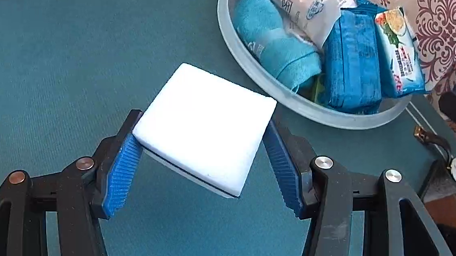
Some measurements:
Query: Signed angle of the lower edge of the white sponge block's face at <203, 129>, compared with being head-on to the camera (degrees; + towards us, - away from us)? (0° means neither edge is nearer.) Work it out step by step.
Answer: Normal (right, down, forward): [0.15, -0.32, -0.94]
Result: 18
